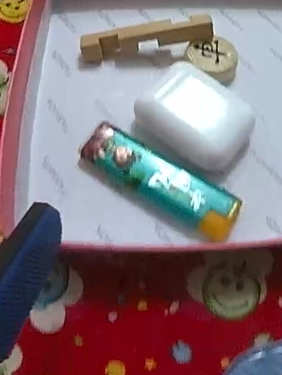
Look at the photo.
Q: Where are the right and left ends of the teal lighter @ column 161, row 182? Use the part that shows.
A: column 234, row 227 and column 90, row 135
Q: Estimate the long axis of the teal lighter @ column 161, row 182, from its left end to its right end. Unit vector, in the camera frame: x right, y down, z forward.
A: [0.82, 0.54, -0.20]
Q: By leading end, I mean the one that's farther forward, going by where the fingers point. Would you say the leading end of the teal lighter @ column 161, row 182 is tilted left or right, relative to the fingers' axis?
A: Left
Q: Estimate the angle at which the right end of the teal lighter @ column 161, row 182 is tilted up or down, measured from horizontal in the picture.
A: Down by 33 degrees
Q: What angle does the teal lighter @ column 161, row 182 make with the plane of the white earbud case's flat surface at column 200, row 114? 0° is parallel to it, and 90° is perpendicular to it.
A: 3 degrees
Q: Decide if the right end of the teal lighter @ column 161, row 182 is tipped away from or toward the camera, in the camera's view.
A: Toward
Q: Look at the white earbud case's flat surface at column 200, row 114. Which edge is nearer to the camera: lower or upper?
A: Lower
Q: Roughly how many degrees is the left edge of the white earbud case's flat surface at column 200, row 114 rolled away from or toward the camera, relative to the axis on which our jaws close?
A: Toward by 8 degrees
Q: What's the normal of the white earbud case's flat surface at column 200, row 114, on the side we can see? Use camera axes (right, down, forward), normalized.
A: [0.05, -0.34, -0.94]
